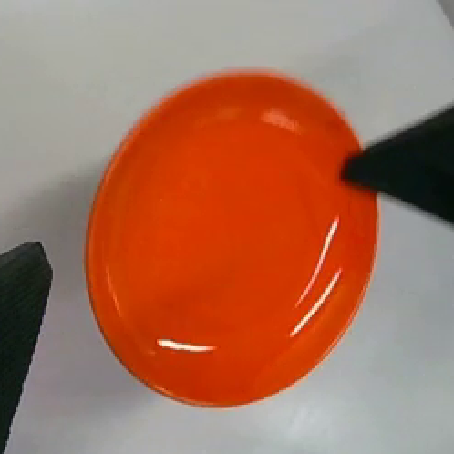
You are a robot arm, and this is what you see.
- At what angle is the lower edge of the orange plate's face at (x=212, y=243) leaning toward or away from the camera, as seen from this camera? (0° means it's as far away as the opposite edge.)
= Away from the camera by 7°
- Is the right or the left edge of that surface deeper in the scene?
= The right edge
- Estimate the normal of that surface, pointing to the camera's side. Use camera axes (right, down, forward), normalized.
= x=0.50, y=0.09, z=-0.86
